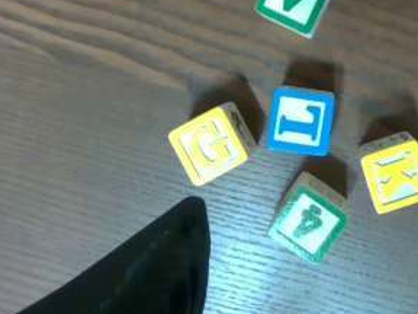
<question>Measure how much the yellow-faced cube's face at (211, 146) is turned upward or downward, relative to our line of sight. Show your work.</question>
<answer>Normal (right, down, forward): x=-0.23, y=0.17, z=-0.96
Result: 9 deg down.</answer>
